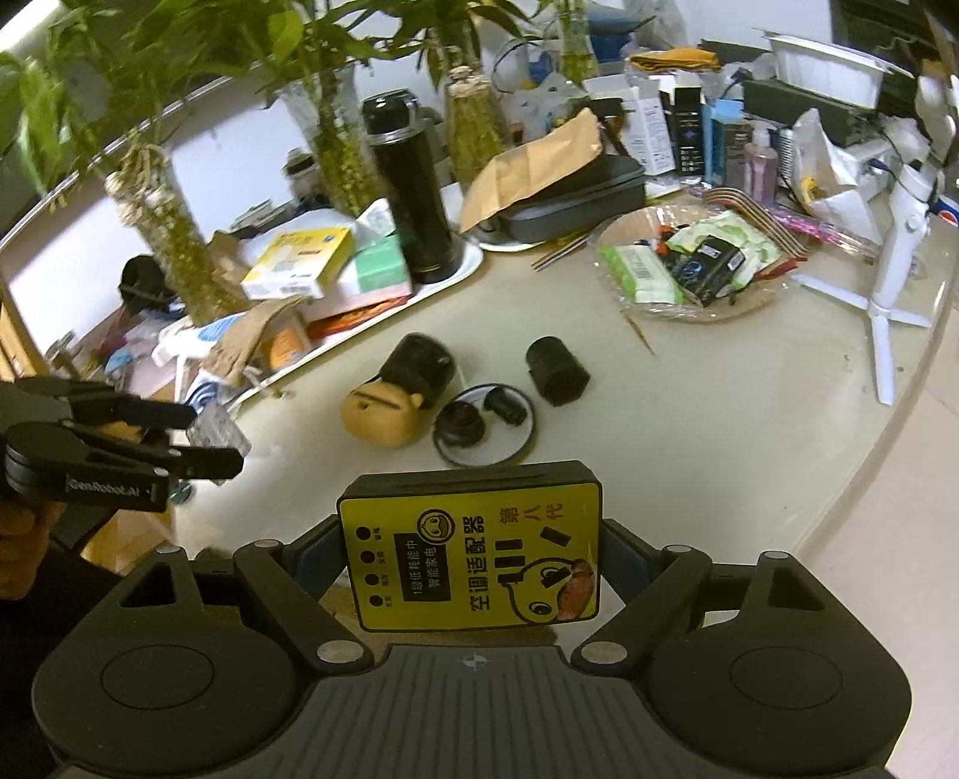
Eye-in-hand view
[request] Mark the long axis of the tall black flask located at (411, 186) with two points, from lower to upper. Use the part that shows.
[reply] (438, 281) and (384, 92)
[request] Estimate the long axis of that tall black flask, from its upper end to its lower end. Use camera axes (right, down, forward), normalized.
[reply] x=0.18, y=0.69, z=0.70
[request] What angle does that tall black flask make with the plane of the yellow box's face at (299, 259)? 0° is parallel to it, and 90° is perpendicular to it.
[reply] 80 deg
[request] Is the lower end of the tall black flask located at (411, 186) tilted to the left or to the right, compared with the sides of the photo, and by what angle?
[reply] 16 deg to the right
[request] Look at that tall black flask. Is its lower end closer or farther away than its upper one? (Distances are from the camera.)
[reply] Farther away
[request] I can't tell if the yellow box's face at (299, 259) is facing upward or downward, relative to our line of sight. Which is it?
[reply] Upward
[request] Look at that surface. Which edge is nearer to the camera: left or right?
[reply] The right edge
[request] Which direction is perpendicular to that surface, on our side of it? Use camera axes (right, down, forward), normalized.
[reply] x=-0.10, y=-0.58, z=-0.81
